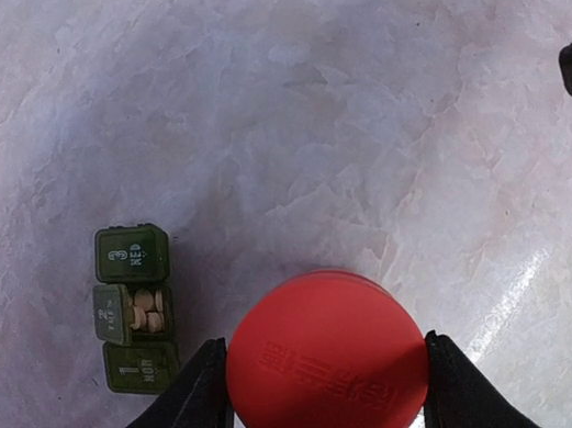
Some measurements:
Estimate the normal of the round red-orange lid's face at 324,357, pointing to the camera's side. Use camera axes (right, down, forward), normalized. x=-0.10, y=-0.13, z=-0.99
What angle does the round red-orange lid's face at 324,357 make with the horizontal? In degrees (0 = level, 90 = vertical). 1°.
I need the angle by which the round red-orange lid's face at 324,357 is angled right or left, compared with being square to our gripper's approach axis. 0°.
